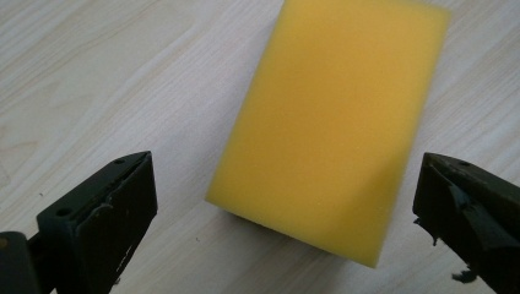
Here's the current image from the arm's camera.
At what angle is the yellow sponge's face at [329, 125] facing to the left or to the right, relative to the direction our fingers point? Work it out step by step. Normal (right, down, forward): x=-0.05, y=-0.15, z=-0.99
Fingers: x=0.00, y=-0.30, z=0.95
Result: 3 degrees to the left
